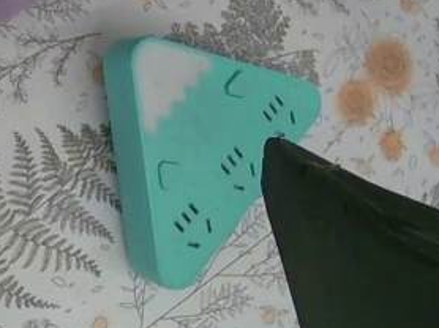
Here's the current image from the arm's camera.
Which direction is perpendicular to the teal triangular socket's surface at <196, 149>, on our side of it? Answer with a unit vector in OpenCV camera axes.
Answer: x=0.61, y=0.09, z=-0.79
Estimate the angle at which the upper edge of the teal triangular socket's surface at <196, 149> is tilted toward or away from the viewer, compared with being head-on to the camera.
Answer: 5° toward the viewer
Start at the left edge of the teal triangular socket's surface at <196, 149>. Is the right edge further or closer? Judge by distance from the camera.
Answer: Further
